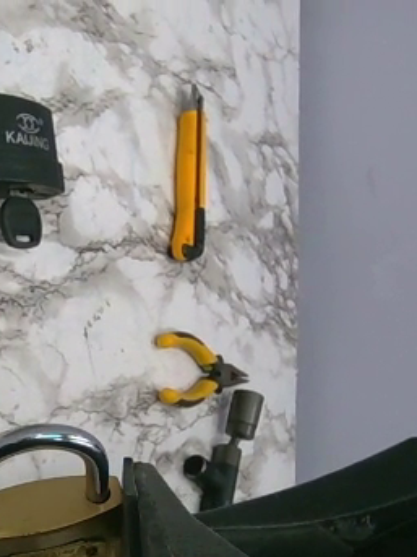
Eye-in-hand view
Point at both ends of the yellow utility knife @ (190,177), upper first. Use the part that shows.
(192,86) and (188,260)
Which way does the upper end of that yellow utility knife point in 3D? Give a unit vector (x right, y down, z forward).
[0.01, -0.96, 0.28]
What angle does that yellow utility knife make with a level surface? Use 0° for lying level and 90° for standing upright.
2°
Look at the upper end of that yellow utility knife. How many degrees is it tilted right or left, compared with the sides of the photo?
1° right
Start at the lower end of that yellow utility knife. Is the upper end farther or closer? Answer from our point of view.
farther
